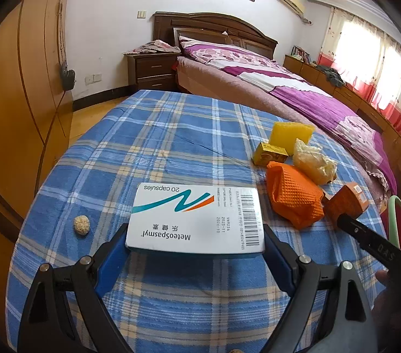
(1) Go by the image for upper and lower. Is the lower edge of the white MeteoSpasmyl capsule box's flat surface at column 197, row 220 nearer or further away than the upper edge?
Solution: nearer
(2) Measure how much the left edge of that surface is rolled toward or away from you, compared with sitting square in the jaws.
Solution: 1° toward me
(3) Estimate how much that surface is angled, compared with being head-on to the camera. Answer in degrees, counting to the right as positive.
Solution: 2
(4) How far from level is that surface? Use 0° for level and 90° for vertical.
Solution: 6°
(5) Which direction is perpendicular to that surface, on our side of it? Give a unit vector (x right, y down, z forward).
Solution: x=0.05, y=-0.62, z=-0.78
